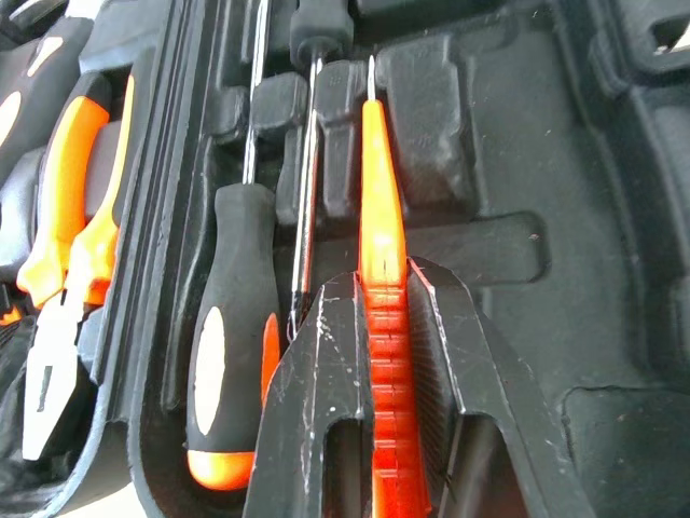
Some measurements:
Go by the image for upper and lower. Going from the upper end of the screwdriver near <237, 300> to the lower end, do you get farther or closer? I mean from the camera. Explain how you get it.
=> Ends: lower <221, 490>; upper <254, 126>
Axis, upper to lower (right, down, forward): [0.00, 0.94, -0.35]
Result: closer
